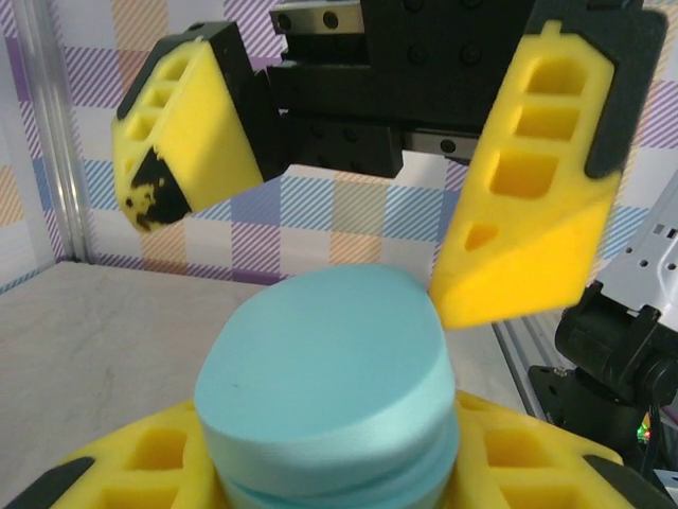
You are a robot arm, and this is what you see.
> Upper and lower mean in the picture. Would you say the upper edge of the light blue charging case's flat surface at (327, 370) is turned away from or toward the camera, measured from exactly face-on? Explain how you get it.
Normal (right, down, forward): (-0.16, -0.90, -0.40)
Result: Away
